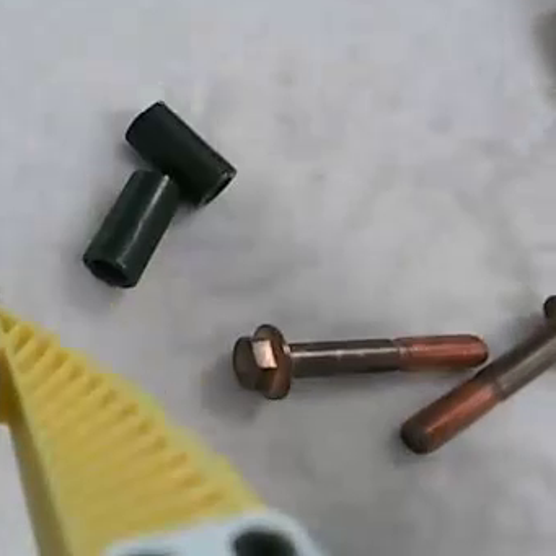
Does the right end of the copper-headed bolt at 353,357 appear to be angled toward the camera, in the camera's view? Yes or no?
No.
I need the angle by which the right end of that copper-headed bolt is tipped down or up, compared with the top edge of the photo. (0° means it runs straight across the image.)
Up by 4 degrees.
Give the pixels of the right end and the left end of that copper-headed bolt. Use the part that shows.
487,349 and 233,365
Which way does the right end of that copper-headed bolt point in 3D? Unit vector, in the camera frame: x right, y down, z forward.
(0.89, -0.06, 0.45)
